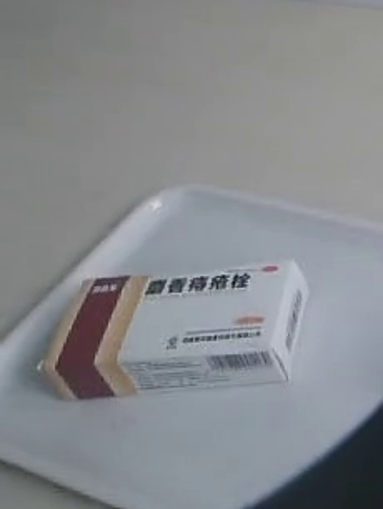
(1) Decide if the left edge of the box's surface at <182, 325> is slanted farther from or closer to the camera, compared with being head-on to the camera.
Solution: Farther
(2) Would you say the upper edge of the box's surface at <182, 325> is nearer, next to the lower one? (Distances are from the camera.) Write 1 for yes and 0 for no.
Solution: 0
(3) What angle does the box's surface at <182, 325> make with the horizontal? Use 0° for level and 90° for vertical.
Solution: 2 degrees
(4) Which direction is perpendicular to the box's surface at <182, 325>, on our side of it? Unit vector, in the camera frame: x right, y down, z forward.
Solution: [-0.36, -0.64, -0.68]
